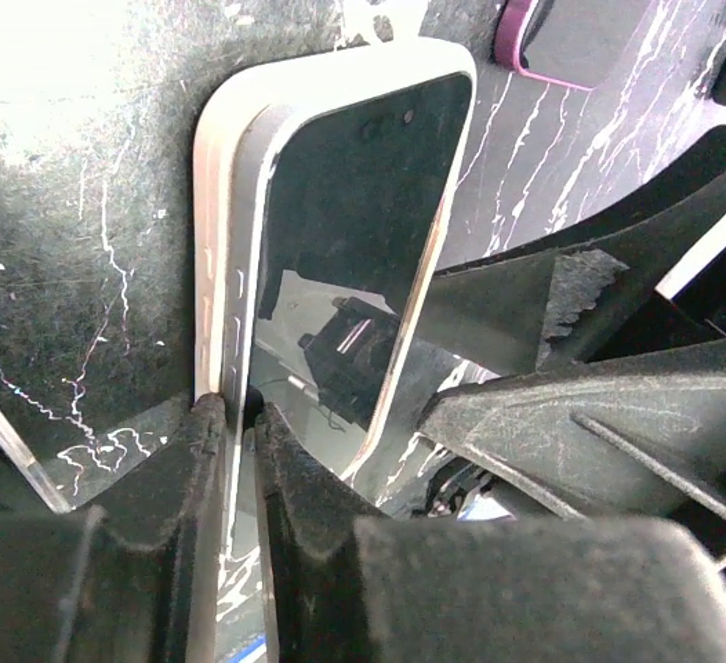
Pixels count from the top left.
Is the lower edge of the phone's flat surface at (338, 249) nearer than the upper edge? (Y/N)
N
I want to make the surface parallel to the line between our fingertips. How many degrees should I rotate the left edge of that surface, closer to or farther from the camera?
Turn it farther from the camera by 41°
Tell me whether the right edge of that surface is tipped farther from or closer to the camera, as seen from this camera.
Farther
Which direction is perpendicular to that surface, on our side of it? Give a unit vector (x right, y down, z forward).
(0.75, 0.51, -0.41)
